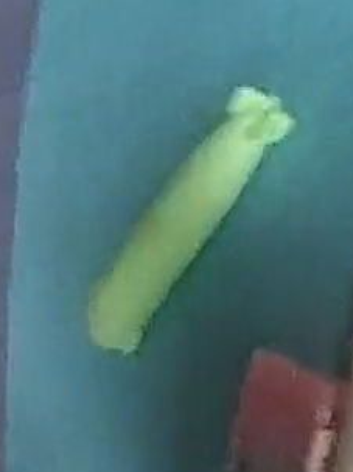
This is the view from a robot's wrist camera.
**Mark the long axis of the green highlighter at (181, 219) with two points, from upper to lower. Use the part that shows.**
(273, 97) and (95, 345)

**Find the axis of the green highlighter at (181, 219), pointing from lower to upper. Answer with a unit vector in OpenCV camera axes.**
(0.58, -0.72, -0.39)

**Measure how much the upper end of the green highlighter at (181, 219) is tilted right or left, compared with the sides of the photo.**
36° right

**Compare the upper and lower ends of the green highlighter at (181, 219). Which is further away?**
lower

